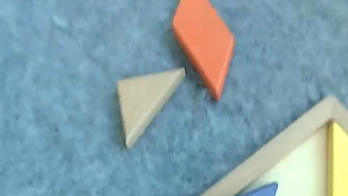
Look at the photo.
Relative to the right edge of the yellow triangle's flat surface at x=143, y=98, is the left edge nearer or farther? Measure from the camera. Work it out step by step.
Normal (right, down, forward): x=-0.09, y=-0.48, z=-0.87
Result: Farther
